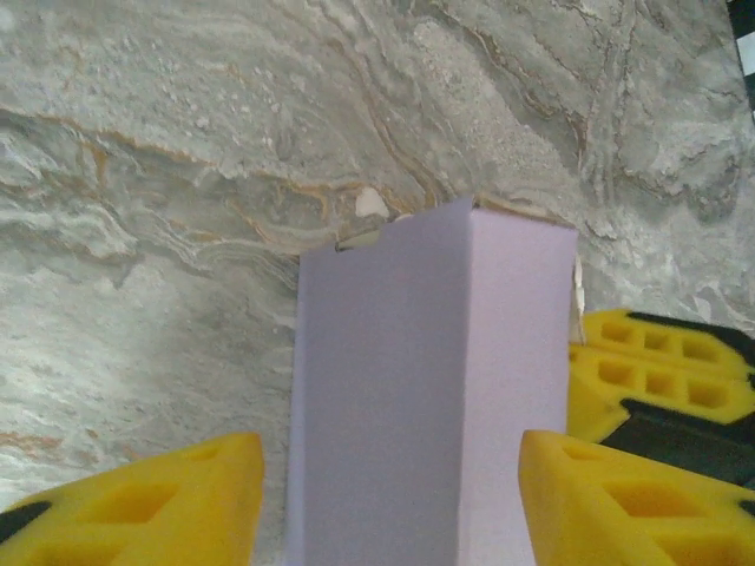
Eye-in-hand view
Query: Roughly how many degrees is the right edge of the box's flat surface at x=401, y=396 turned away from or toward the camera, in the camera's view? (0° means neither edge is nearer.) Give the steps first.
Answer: Normal (right, down, forward): (-0.89, -0.06, -0.46)
Result: 60 degrees toward the camera
